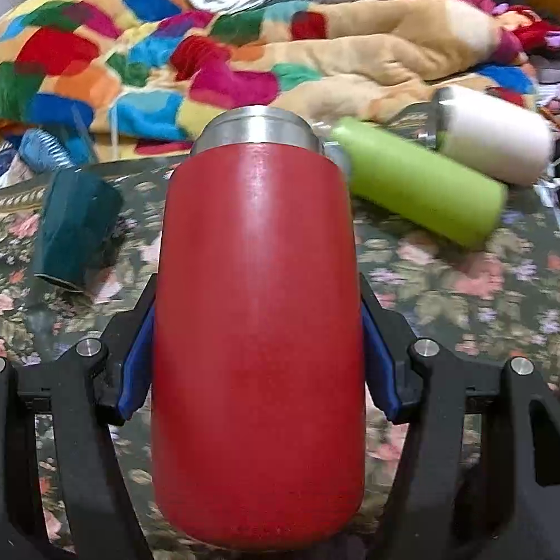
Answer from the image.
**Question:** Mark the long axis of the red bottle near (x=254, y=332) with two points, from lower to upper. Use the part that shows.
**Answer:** (x=248, y=549) and (x=261, y=106)

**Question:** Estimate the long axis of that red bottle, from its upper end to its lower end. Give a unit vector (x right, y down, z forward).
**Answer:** x=-0.01, y=0.98, z=-0.20

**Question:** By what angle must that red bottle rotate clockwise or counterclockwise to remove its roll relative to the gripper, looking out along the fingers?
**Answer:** turn it counterclockwise by 2 degrees

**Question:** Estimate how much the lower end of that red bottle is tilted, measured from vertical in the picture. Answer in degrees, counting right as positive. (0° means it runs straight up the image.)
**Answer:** -2

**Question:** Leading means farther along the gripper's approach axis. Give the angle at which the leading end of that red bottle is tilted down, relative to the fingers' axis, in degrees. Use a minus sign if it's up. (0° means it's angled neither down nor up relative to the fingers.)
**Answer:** -49

